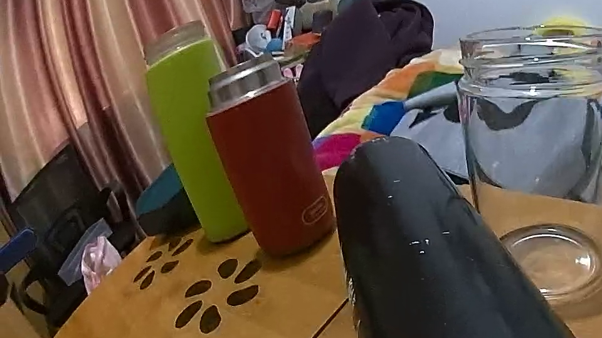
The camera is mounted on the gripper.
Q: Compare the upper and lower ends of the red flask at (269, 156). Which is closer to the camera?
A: The upper end
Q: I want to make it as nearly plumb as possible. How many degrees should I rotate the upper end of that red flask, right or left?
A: Turn it 1° right
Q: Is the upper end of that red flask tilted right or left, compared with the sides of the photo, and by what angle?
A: 21° left
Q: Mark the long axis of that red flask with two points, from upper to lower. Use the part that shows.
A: (238, 64) and (307, 247)
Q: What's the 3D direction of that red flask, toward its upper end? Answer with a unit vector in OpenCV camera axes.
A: (-0.36, -0.89, -0.28)
